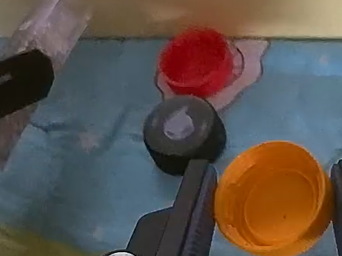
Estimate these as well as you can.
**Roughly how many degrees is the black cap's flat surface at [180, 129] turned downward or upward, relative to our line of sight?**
34° upward

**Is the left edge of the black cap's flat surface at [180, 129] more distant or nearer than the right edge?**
more distant

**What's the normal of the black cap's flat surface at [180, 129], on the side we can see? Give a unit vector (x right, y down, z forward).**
(-0.34, -0.53, -0.77)

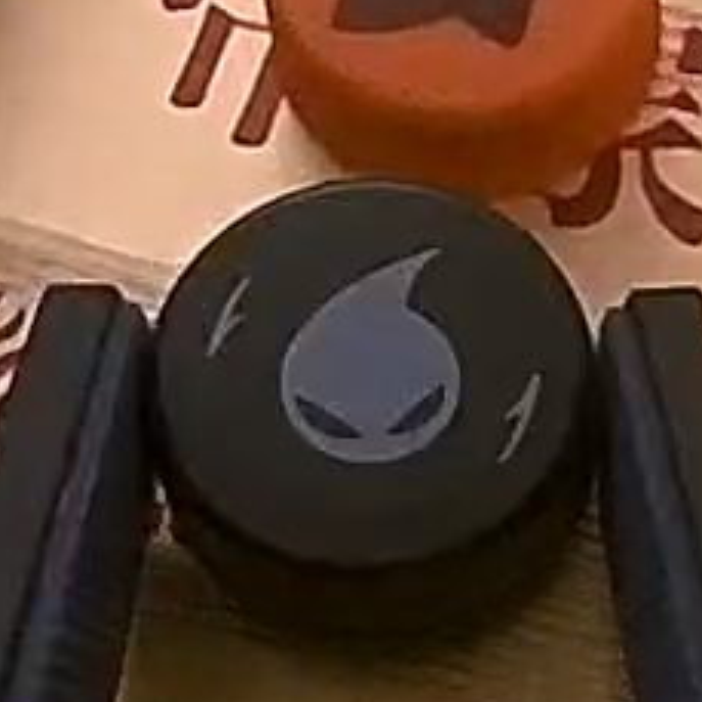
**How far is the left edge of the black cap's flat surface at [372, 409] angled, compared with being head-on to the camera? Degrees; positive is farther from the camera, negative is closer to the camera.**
4

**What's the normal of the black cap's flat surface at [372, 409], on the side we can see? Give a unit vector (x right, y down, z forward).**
(-0.07, -0.40, -0.92)

